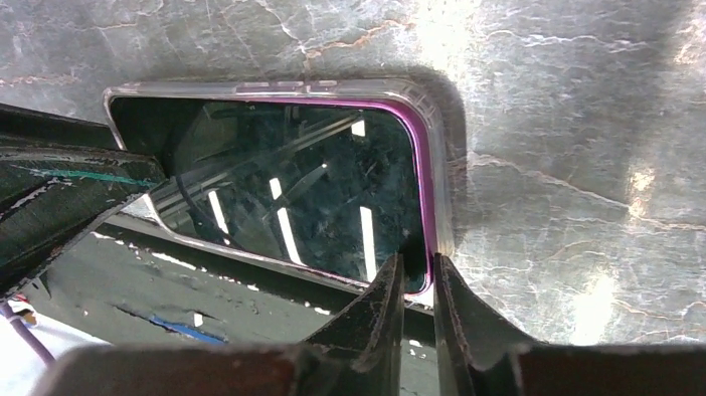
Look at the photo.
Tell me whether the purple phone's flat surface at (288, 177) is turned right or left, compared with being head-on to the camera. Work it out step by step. Normal (right, down, forward): (-0.52, 0.46, -0.71)
Result: left
